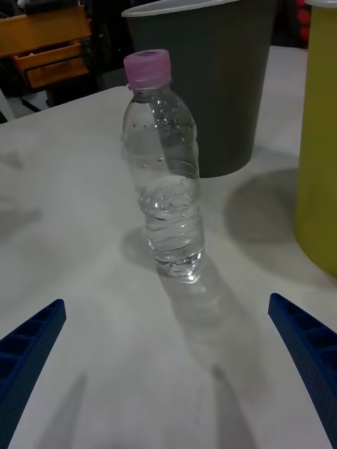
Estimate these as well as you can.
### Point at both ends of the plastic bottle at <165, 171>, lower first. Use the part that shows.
<181, 277> and <147, 51>

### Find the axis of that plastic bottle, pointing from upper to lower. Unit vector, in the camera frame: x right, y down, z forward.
x=0.13, y=0.81, z=0.57

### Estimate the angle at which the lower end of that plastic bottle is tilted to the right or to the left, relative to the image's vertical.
8 deg right

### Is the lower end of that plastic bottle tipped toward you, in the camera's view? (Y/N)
N

